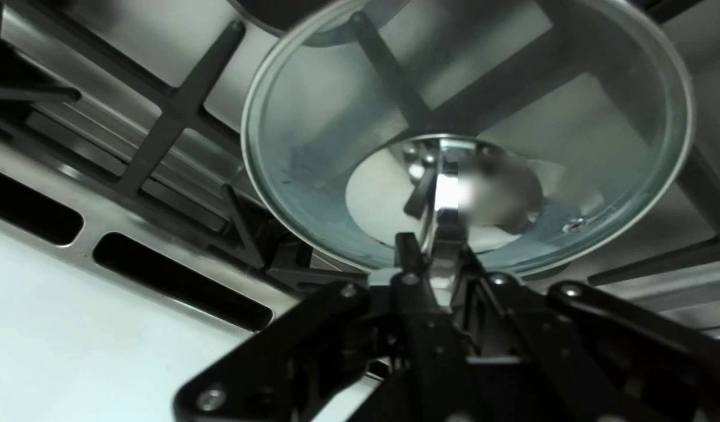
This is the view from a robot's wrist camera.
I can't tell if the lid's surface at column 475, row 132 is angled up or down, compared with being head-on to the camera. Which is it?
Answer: down
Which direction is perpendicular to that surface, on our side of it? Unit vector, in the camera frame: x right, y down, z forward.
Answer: (-0.09, 0.58, -0.81)
